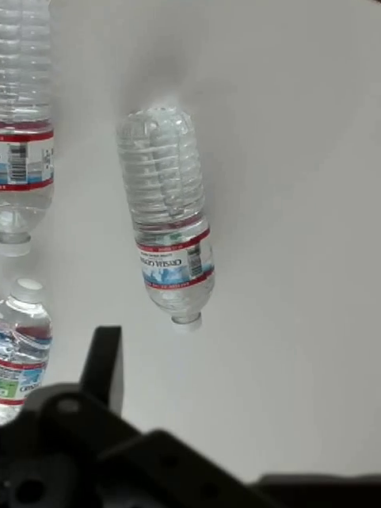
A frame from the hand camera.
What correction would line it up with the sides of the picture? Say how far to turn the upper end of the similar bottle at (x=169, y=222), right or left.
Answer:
Turn it right by 10°.
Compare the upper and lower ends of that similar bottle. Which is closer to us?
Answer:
Upper.
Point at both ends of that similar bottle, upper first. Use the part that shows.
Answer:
(x=149, y=109) and (x=189, y=331)
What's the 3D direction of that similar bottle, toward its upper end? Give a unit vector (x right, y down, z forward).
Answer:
x=-0.15, y=-0.90, z=-0.40
